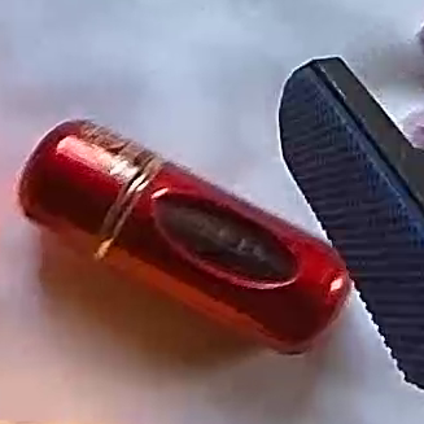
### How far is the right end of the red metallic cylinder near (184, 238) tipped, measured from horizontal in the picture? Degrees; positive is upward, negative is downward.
-28

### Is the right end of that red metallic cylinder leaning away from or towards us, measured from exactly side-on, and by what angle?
Towards by 3 deg

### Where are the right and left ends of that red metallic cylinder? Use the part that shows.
(337, 314) and (32, 153)

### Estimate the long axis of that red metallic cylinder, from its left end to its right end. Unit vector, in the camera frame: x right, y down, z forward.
[0.88, 0.48, -0.03]

